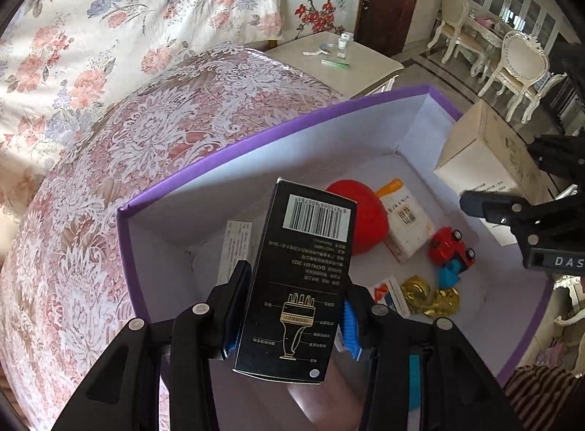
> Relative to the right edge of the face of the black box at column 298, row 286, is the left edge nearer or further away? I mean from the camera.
nearer
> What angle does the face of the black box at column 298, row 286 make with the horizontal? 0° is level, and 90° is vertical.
10°
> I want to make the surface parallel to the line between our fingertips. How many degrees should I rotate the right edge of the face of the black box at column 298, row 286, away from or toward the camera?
turn it toward the camera by 5°
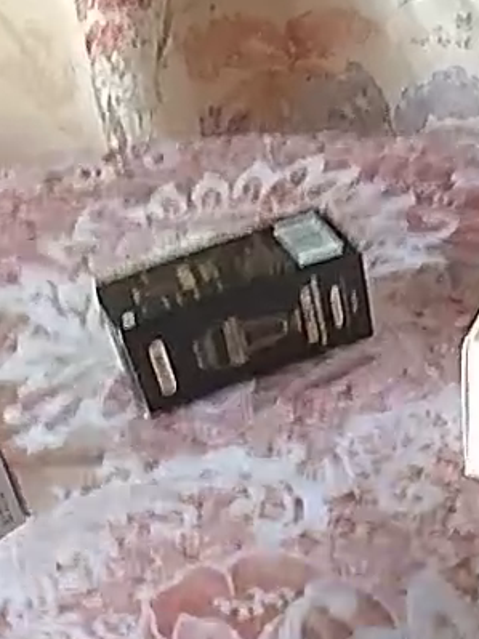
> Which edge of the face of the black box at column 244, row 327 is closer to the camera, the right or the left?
left
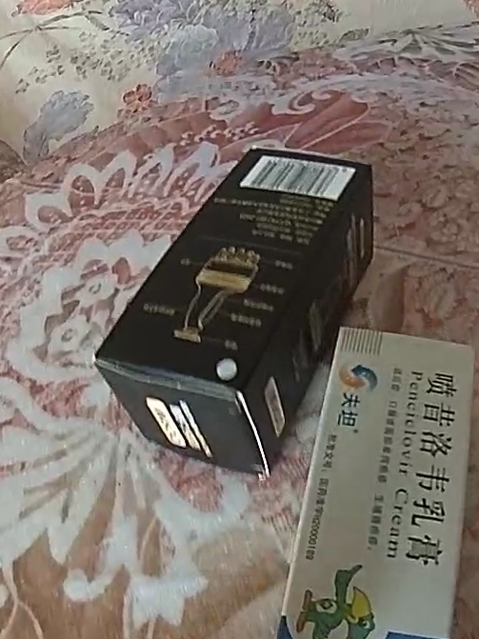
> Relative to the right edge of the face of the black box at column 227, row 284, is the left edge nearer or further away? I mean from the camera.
further away
